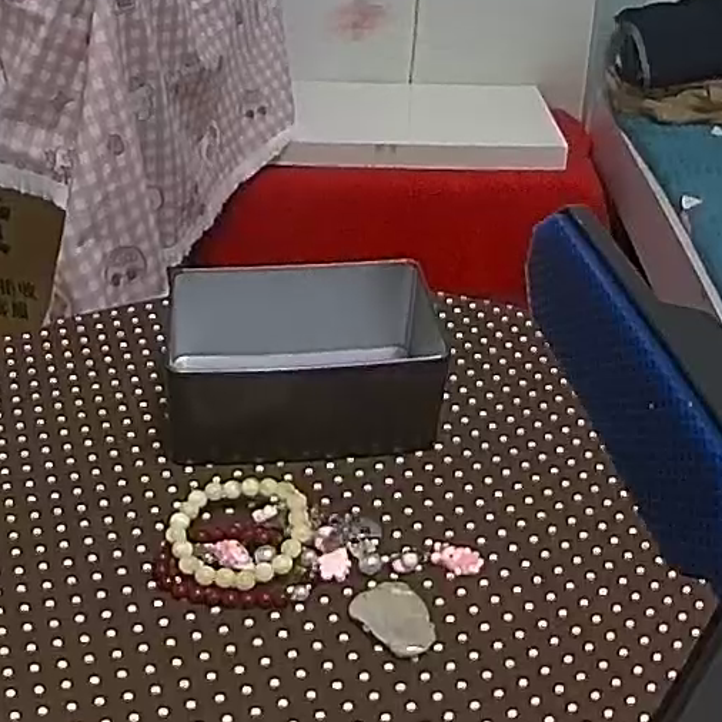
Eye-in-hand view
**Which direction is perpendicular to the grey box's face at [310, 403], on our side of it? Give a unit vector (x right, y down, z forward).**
[0.16, 0.62, -0.77]

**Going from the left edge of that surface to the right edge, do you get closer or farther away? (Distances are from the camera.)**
Farther away

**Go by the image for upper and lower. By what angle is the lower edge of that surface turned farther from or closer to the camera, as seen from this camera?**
41 deg farther from the camera

